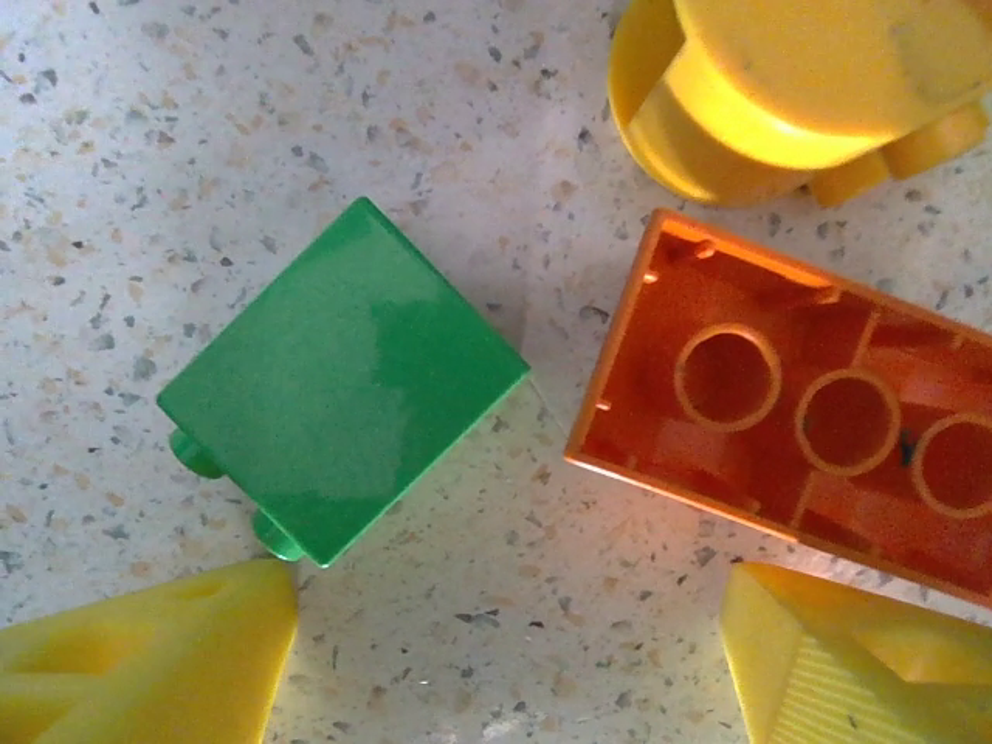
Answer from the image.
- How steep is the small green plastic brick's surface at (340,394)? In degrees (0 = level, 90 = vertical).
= 1°
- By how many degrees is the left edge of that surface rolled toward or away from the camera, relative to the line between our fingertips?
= 2° toward
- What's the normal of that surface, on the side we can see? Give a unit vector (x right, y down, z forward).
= [0.01, 0.03, -1.00]
